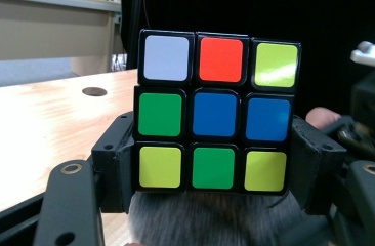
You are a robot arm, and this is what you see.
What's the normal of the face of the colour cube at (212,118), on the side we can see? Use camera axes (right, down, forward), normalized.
[0.03, 0.09, -1.00]
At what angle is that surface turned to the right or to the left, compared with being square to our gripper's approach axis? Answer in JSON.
{"direction": "right", "degrees": 1}
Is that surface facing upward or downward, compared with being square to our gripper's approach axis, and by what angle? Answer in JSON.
{"direction": "up", "degrees": 13}
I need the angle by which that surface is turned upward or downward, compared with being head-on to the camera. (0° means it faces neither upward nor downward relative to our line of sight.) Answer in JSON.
{"direction": "down", "degrees": 4}
